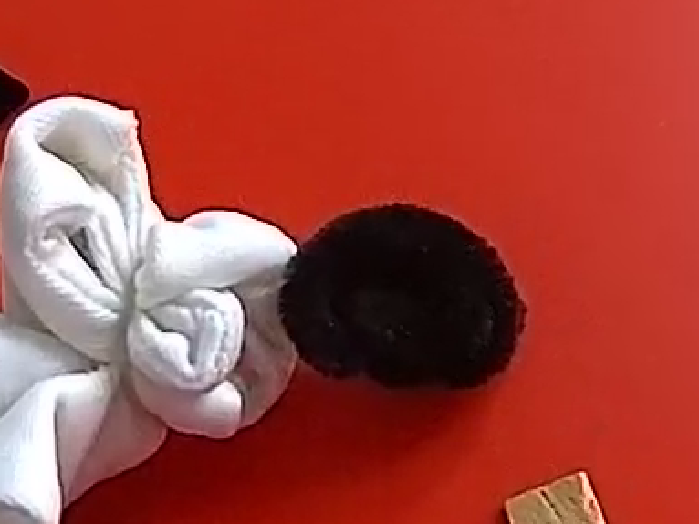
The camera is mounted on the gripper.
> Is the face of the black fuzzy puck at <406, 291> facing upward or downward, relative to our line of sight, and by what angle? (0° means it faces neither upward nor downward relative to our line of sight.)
4 deg up.
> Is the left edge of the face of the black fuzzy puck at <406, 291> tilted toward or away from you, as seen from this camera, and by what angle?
4 deg away.
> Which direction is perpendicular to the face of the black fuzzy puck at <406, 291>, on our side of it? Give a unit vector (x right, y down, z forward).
(-0.12, -0.09, -0.99)
